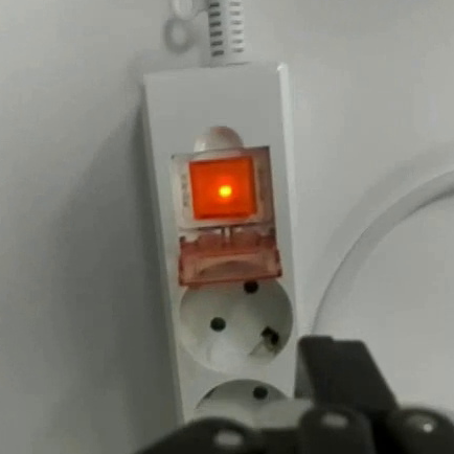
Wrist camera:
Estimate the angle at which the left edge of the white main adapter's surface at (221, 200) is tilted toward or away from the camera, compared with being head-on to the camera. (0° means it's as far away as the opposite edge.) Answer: away from the camera by 4°
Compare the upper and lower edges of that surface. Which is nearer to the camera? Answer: the upper edge
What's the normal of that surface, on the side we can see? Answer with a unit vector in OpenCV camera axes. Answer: [-0.05, 0.19, -0.98]
